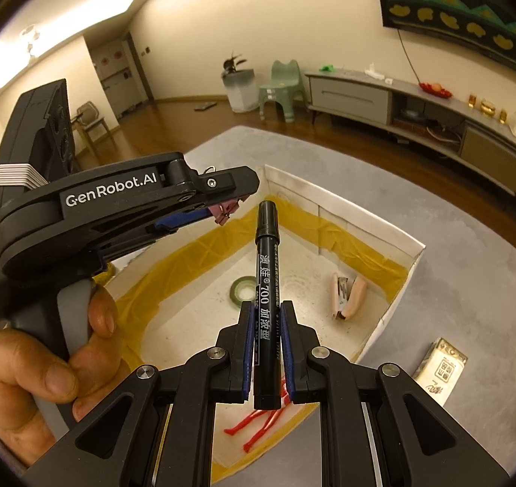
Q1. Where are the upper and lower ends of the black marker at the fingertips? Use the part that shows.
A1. (267, 200) and (267, 409)

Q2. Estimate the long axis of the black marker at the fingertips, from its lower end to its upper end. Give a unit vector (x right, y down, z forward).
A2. [0.03, -0.80, 0.59]

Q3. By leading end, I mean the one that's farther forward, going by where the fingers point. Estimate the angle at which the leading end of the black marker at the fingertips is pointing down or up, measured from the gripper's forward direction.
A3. Up by 40°

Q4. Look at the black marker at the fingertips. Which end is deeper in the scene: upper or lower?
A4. Upper

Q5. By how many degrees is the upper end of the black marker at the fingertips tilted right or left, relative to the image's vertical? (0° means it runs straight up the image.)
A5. 0°

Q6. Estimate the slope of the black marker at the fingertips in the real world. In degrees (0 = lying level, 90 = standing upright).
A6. 3°

